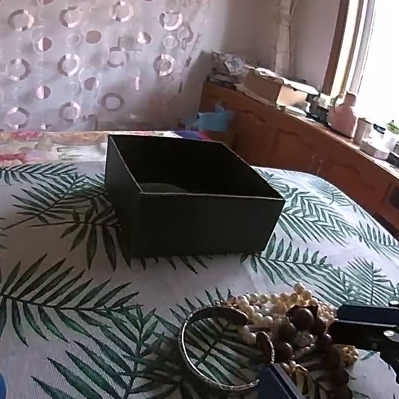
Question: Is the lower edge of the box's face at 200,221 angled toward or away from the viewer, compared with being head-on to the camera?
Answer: away

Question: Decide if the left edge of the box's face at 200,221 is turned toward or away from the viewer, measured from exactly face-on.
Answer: toward

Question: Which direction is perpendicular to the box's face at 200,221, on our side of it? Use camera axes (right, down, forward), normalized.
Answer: x=0.38, y=0.52, z=-0.77

